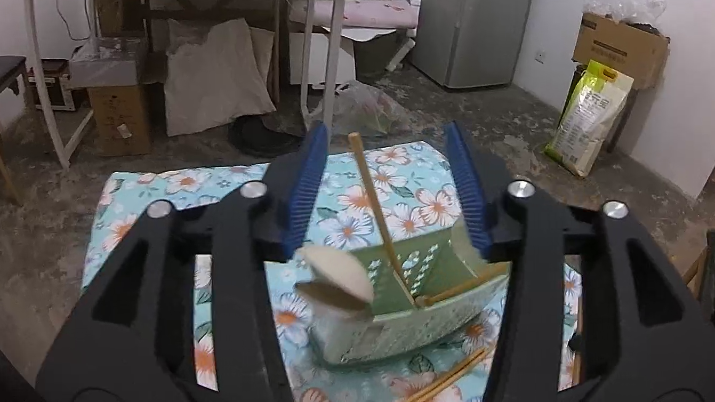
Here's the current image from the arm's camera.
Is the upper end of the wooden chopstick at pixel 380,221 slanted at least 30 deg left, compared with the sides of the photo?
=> Nope
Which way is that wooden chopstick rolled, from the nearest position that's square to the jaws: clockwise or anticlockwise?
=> Anticlockwise
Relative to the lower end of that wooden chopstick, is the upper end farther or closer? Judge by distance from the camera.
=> Closer
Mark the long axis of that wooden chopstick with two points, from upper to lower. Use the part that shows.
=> 352,133 and 412,307
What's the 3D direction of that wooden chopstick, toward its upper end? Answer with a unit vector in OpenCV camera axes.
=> x=-0.28, y=-0.85, z=-0.44
